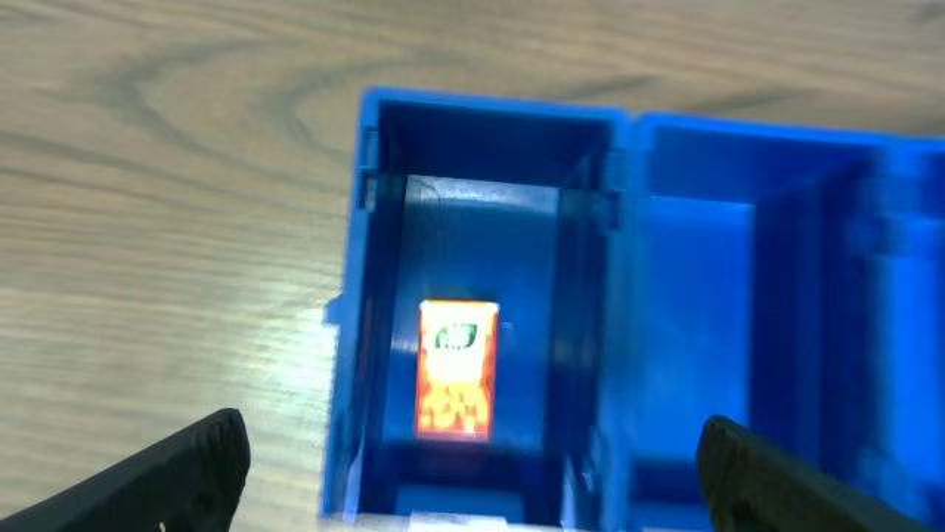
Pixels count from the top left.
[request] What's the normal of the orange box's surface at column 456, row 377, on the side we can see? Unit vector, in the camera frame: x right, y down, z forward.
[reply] [0.05, -0.11, -0.99]
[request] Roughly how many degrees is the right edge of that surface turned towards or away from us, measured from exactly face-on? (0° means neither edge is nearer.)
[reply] Away from us by 1°
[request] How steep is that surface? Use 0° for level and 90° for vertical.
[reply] 0°
